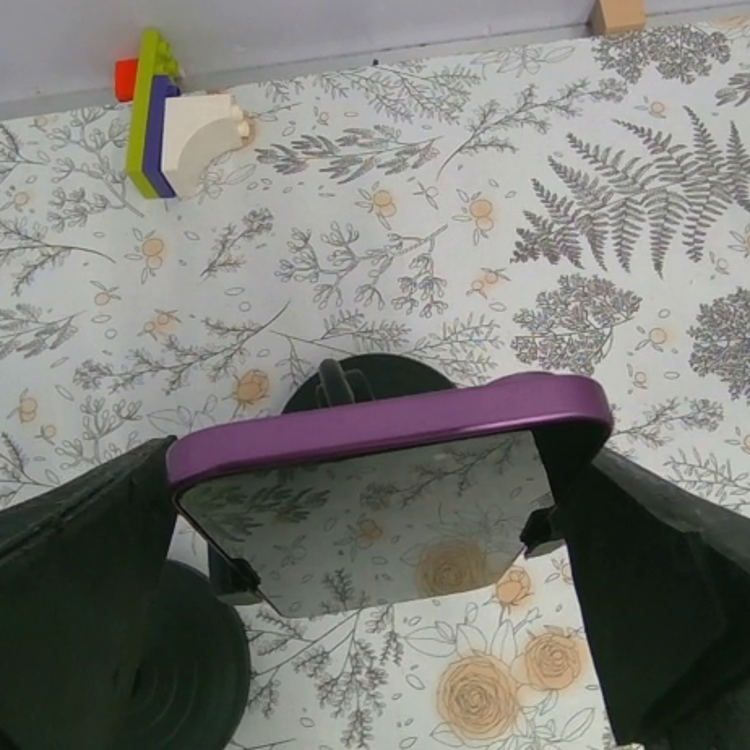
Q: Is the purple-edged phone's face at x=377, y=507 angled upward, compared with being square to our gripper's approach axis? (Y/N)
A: N
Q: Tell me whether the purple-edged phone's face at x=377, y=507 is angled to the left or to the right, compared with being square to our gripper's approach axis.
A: to the right
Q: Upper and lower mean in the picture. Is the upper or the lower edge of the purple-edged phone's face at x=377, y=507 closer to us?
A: the upper edge
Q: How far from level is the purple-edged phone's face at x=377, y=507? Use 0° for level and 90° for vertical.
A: 77 degrees
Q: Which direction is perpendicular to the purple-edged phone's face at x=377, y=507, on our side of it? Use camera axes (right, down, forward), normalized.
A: [0.14, 0.87, -0.47]
